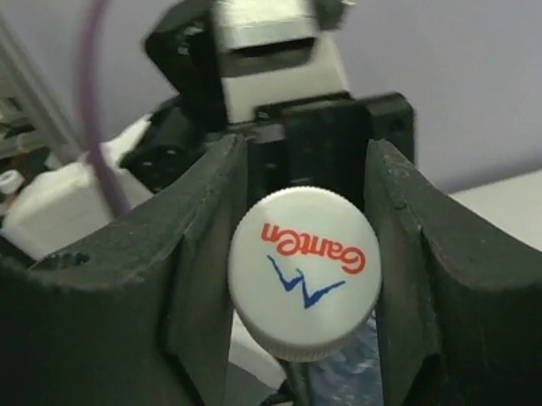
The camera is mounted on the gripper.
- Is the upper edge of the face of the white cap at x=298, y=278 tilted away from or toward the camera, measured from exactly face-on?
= Away from the camera
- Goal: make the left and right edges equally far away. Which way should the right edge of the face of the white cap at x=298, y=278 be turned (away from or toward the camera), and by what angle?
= Turn it away from the camera by 5°
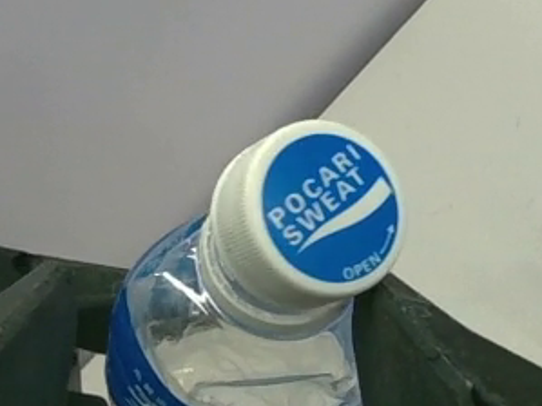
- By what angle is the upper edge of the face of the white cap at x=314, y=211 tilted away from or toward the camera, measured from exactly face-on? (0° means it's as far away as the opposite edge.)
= Away from the camera by 14°
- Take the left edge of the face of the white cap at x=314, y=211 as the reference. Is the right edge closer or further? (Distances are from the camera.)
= Further
